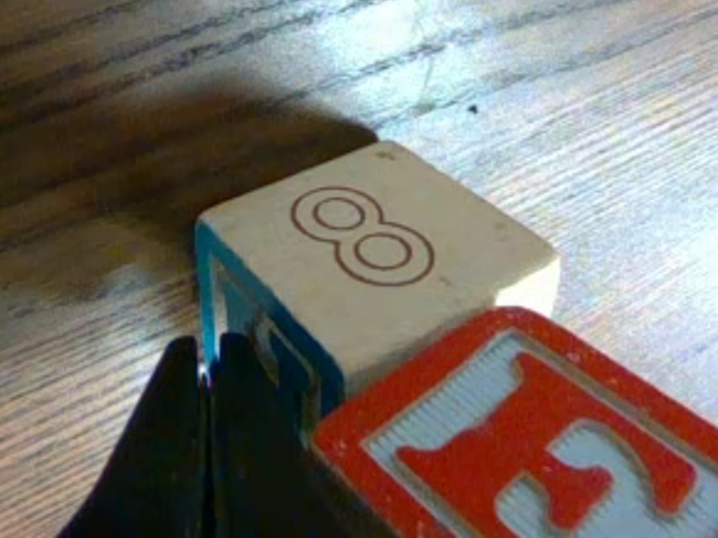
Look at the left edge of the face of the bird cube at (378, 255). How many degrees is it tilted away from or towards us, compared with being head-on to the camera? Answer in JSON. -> {"direction": "towards", "degrees": 8}
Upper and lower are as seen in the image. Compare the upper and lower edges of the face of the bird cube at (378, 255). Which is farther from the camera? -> Upper.
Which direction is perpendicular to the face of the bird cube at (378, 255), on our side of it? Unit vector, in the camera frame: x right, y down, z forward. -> [0.08, -0.72, -0.69]
